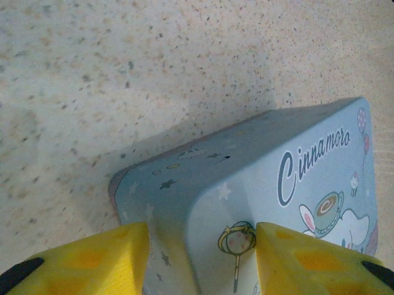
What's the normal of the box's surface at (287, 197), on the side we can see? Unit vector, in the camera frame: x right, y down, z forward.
(0.60, 0.02, -0.80)
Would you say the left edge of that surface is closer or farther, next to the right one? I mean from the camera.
Closer
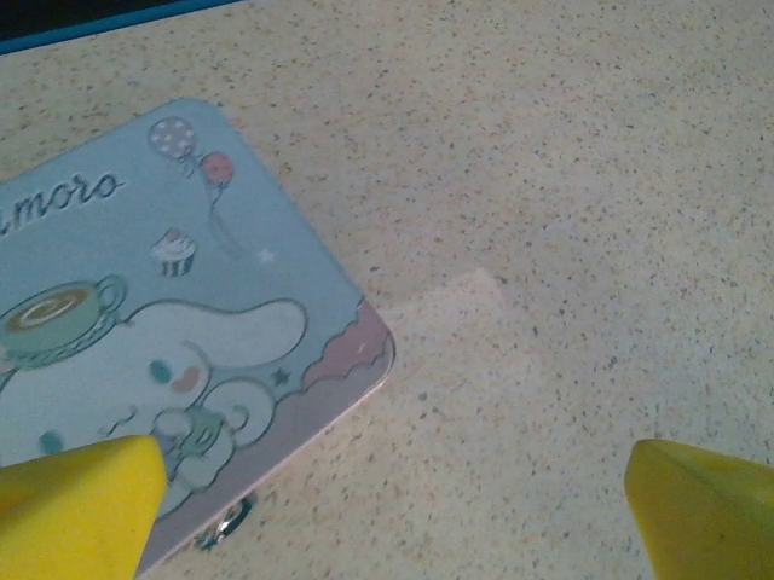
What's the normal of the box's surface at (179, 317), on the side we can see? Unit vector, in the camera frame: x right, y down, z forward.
(0.18, -0.27, -0.95)
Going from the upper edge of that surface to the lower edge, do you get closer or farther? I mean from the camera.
Closer
